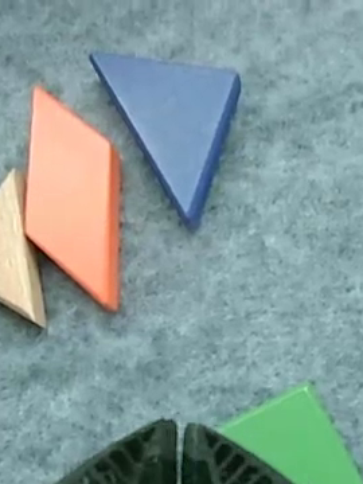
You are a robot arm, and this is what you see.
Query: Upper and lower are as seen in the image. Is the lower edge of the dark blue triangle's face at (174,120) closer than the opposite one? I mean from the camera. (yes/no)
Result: yes
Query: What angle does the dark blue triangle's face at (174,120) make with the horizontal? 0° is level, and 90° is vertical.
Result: 1 deg
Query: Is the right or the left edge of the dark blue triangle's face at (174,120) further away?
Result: the left edge
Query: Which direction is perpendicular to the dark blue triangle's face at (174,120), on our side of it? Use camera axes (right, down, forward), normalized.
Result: x=-0.19, y=-0.41, z=-0.89
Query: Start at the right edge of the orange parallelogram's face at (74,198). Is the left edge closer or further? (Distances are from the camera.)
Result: further
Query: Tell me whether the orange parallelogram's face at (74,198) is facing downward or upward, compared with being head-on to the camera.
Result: upward
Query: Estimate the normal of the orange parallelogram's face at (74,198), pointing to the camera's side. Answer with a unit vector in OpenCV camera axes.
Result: x=-0.20, y=-0.42, z=-0.89
